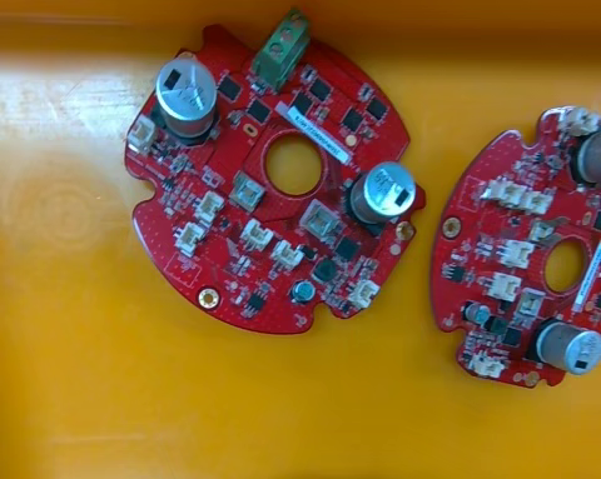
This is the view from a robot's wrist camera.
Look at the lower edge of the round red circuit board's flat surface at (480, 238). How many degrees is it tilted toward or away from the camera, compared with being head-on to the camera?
6° away.

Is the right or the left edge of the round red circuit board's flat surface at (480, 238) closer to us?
Left.

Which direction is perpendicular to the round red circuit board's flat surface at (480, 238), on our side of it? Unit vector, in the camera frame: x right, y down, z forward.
[0.28, 0.06, -0.96]

